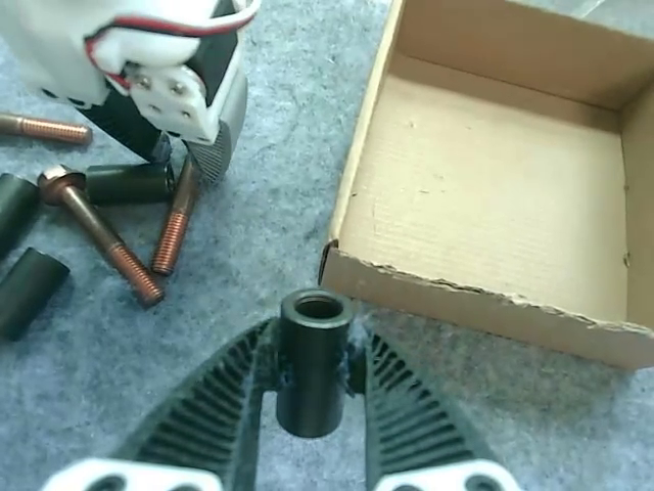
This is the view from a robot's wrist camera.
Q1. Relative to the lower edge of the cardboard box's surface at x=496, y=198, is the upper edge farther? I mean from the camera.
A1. Yes

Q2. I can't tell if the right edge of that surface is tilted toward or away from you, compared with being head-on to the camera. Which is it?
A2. Away from me

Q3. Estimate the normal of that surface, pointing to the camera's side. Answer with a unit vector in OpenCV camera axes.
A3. [0.09, -0.40, -0.91]

